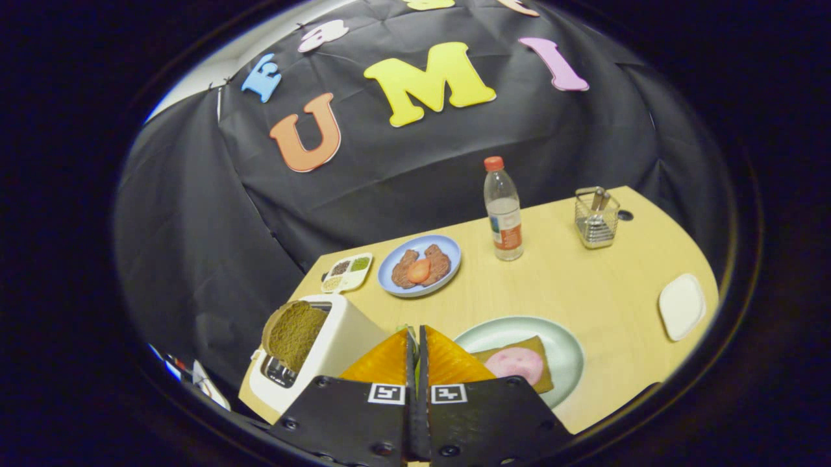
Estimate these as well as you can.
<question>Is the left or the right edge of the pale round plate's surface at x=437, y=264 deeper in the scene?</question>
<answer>Left</answer>
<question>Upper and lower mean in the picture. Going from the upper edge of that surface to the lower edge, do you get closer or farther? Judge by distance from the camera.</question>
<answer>Closer</answer>
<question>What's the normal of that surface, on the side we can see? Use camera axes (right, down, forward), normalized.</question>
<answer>x=-0.37, y=-0.79, z=-0.48</answer>
